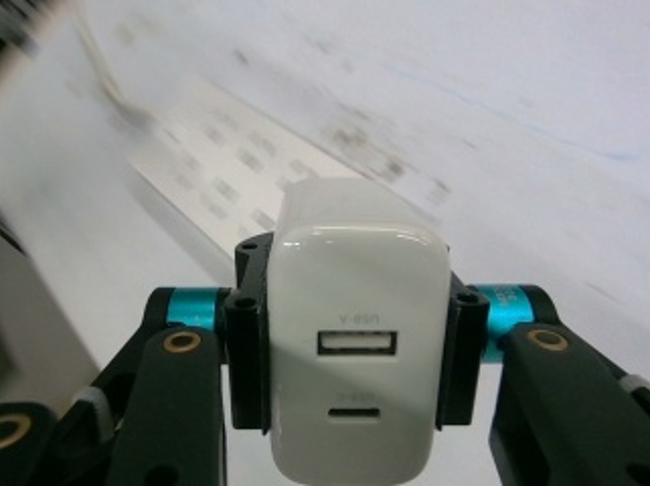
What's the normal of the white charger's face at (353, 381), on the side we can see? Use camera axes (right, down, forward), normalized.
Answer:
[0.05, 0.26, -0.96]
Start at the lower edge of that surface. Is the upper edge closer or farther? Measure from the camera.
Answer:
closer
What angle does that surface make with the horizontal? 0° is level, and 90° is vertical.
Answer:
42 degrees
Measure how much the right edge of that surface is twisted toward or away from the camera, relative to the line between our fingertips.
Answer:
2 degrees toward
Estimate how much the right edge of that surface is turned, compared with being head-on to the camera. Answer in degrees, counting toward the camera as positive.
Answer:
-7
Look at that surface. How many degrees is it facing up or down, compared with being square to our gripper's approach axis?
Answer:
3 degrees up
